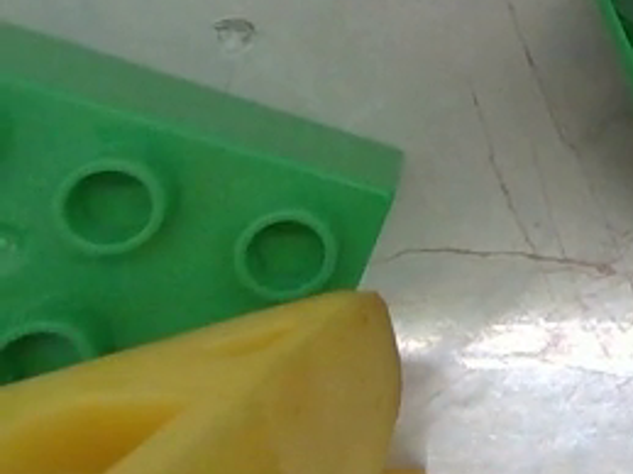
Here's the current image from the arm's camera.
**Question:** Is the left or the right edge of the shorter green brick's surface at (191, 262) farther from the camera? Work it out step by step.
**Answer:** Normal (right, down, forward): (-0.10, 0.30, -0.95)
Result: the left edge

